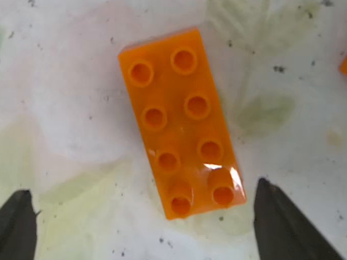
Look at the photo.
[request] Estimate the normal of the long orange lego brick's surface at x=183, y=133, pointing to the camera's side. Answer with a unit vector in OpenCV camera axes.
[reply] (0.01, 0.38, -0.92)
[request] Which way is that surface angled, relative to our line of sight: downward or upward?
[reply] down
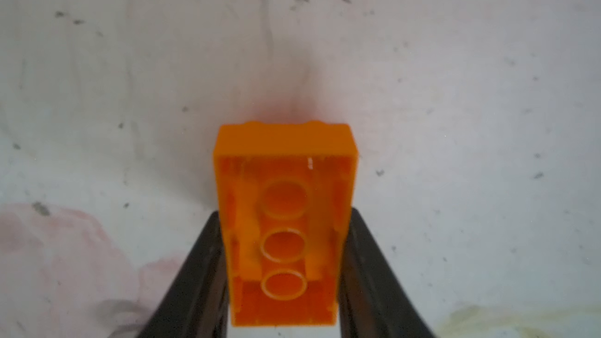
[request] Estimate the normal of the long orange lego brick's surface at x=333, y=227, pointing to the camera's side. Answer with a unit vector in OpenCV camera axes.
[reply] (0.03, 0.65, -0.76)
